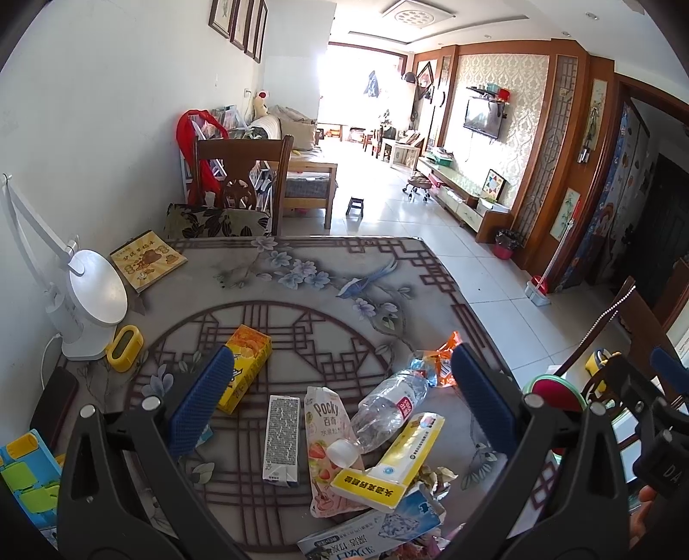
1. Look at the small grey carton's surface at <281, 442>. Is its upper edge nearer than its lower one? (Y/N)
N
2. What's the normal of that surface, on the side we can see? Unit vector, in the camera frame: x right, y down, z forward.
[0.11, -0.77, -0.63]
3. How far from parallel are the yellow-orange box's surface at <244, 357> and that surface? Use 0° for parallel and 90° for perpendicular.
2 degrees
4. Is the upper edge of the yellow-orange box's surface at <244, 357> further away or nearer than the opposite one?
Further away
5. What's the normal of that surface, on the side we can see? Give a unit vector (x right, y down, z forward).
[0.14, -0.77, -0.62]
